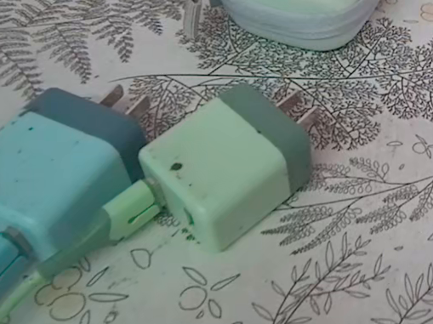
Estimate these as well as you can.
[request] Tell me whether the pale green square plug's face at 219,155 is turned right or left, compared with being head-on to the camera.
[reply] Left
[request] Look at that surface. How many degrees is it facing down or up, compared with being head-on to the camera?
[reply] Up by 38°
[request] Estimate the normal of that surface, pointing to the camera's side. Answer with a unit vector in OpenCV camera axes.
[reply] [-0.19, -0.60, -0.78]
